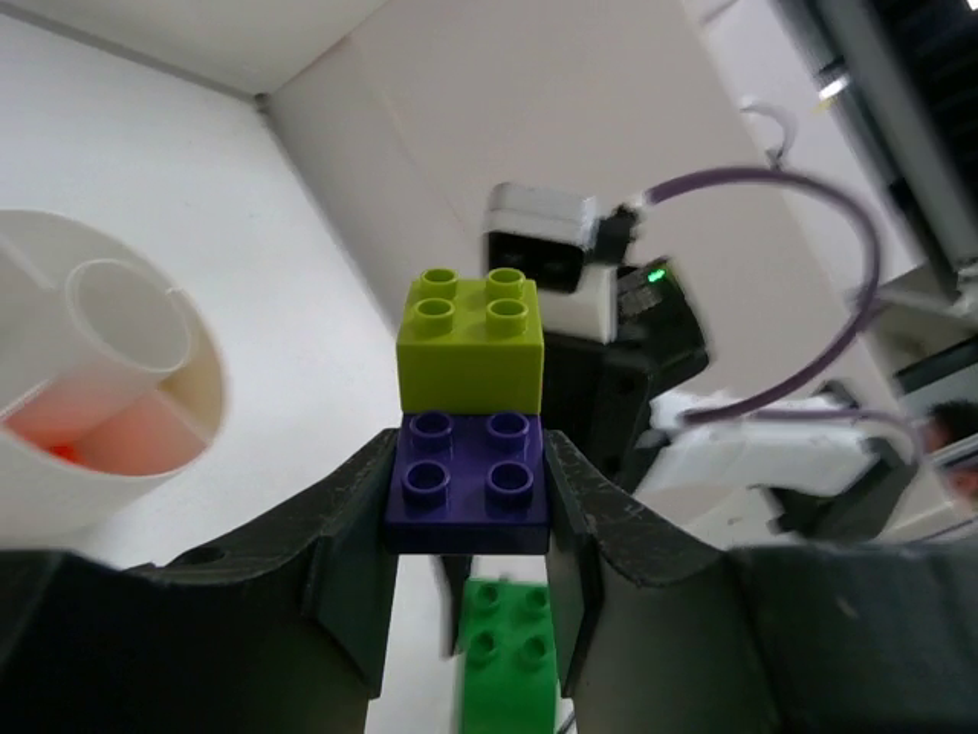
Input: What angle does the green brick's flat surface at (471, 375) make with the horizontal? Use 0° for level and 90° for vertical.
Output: 88°.
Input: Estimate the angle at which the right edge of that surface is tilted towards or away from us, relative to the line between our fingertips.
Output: 1° towards.
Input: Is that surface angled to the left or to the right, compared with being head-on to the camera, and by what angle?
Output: 3° left.
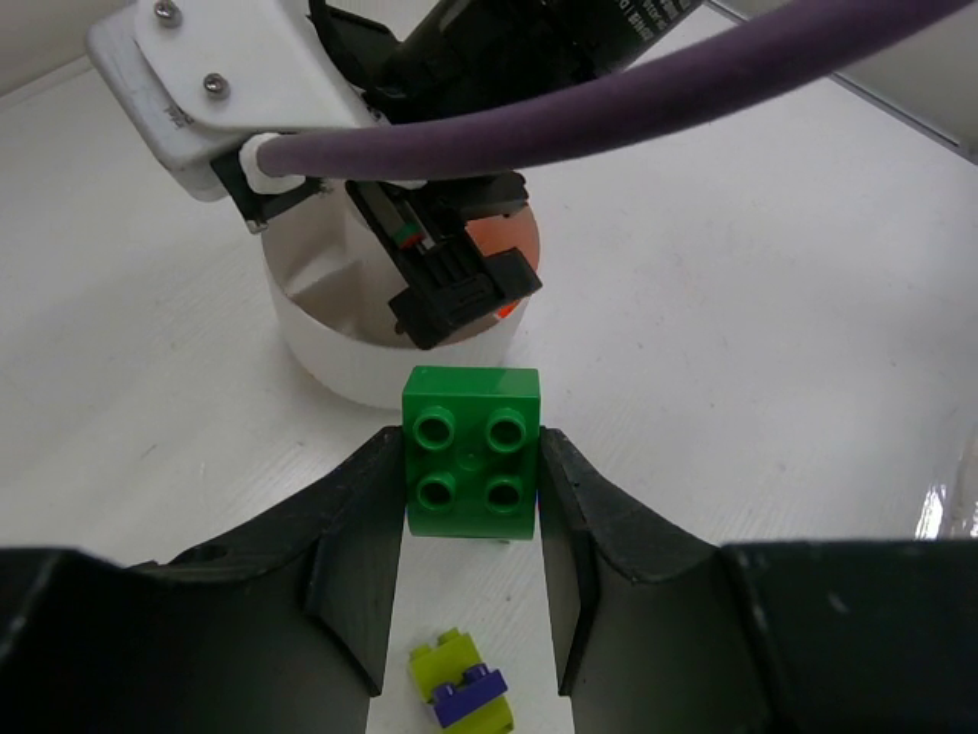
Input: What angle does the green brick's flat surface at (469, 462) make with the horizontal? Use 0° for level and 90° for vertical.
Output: 46°.
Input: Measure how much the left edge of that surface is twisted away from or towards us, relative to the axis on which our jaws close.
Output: 0°.
